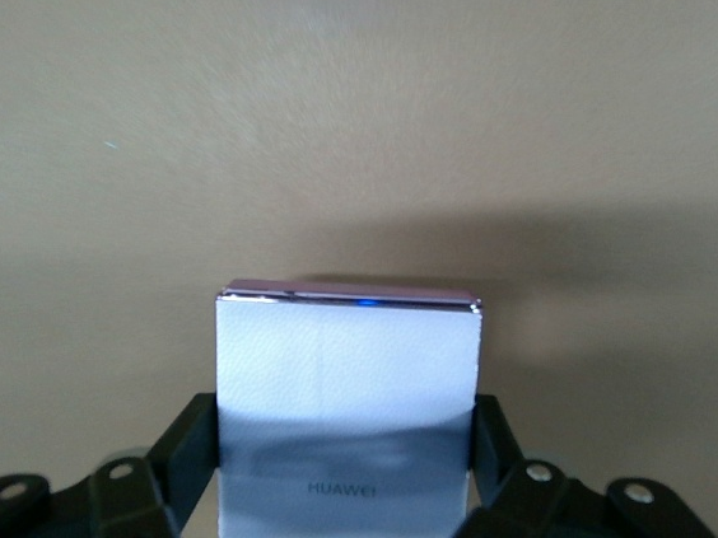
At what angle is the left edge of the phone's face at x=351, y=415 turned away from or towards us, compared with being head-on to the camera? 5° away from us
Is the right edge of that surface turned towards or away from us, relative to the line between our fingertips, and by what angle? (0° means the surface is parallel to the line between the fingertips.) 2° towards us
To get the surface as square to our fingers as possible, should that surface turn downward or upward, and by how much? 0°
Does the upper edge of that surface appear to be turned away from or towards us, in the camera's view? Towards us
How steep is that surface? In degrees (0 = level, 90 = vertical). 3°
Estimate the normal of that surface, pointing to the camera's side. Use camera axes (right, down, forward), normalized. (-0.07, 0.19, -0.98)
